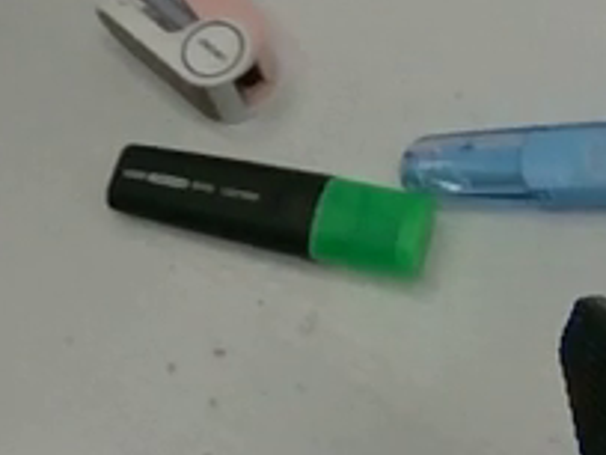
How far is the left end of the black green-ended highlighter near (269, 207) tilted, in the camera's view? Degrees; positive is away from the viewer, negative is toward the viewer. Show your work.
Ends: left (112, 170); right (428, 244)
Axis, right to left (right, down, forward): [-0.92, -0.22, 0.34]
Result: 22
